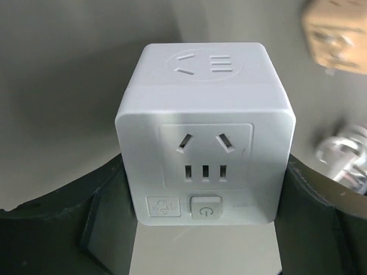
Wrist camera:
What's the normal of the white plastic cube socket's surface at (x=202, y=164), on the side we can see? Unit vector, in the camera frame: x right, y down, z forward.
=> (0.01, 0.56, -0.83)
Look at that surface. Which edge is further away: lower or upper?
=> lower
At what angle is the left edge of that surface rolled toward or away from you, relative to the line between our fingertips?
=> toward by 5 degrees
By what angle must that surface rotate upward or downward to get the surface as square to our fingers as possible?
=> turn it down by 20 degrees
